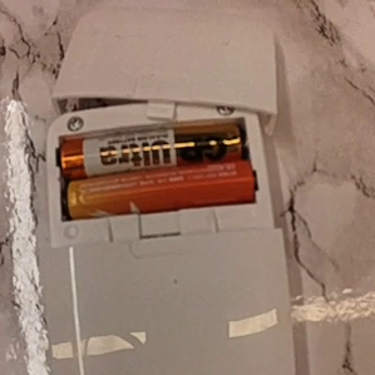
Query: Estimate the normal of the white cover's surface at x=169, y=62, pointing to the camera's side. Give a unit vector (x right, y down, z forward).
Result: (0.01, -0.48, -0.88)
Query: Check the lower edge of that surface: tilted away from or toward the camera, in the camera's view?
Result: Toward the camera.
